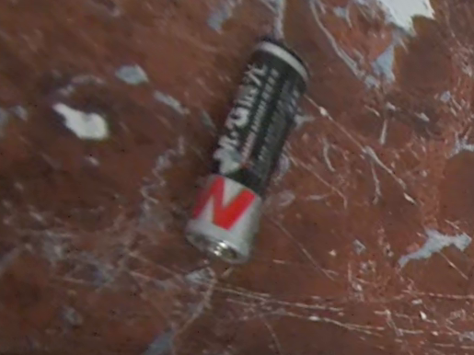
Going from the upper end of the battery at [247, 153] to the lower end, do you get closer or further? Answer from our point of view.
closer
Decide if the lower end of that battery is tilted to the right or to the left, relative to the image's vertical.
left
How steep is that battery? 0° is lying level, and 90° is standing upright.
1 degree
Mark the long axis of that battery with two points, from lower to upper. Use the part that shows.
[213, 257] and [281, 43]
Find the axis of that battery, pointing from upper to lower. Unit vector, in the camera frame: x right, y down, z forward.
[-0.34, 0.85, -0.40]
